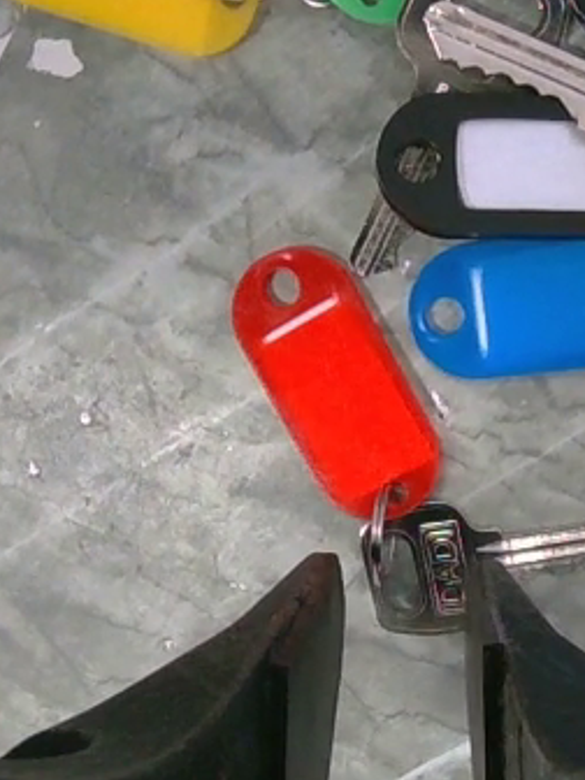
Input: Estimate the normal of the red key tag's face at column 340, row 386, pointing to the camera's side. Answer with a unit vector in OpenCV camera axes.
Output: x=-0.27, y=0.09, z=-0.96
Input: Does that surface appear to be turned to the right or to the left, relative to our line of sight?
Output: To the left.
